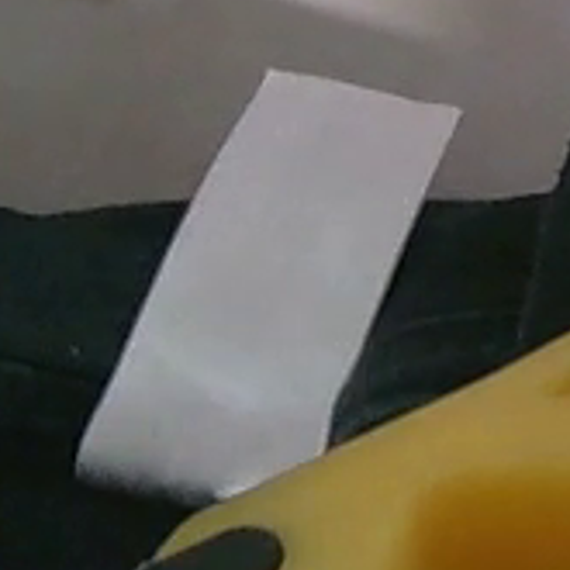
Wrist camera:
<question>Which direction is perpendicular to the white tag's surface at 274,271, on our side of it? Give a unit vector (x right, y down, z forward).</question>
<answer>[-0.31, -0.17, -0.94]</answer>
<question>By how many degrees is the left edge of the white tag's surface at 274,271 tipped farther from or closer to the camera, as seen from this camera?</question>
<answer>19 degrees farther</answer>
